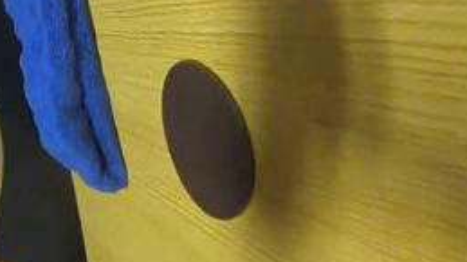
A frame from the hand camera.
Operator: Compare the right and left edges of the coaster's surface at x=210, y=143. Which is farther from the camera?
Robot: Left.
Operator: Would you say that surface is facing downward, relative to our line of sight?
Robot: Yes.
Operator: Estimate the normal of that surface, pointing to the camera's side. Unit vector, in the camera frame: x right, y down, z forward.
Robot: (-0.77, 0.31, -0.55)
